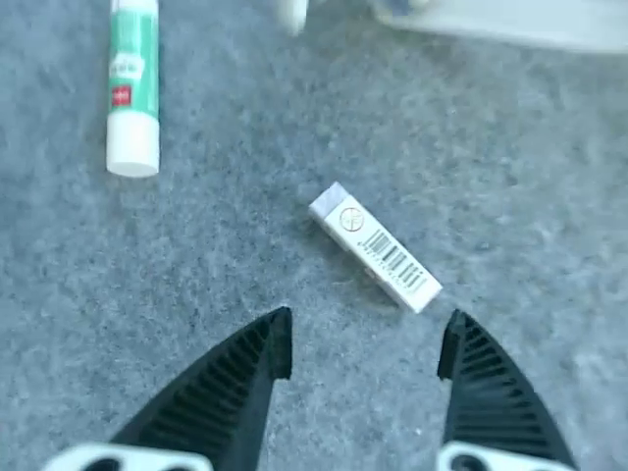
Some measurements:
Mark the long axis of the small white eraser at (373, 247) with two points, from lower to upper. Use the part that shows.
(428, 303) and (321, 194)
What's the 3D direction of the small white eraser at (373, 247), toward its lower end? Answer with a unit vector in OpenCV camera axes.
[0.69, 0.71, -0.14]
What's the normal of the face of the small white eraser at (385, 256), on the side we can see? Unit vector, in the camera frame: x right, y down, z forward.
[0.02, -0.20, -0.98]
